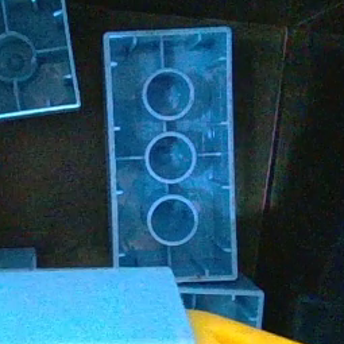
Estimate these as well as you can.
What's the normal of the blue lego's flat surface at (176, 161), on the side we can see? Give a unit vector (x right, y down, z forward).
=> x=0.11, y=0.07, z=-0.99
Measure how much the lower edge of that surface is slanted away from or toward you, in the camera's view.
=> 3 degrees away
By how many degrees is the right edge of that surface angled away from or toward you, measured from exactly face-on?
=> 7 degrees away
